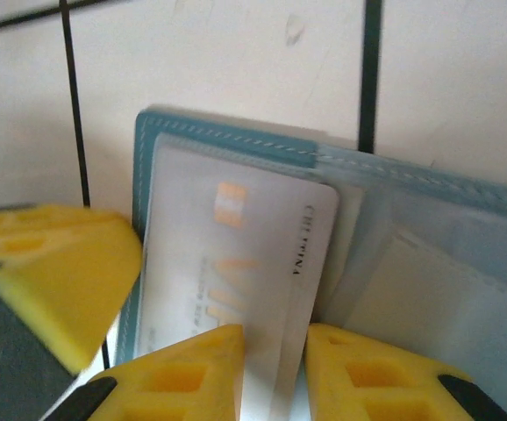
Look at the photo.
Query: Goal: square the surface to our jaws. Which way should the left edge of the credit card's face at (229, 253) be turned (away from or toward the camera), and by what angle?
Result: Turn it toward the camera by 27 degrees
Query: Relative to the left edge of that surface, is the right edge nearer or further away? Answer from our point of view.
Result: Nearer
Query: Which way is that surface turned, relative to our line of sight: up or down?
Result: Down
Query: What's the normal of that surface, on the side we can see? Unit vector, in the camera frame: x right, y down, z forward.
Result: (-0.49, 0.13, -0.86)
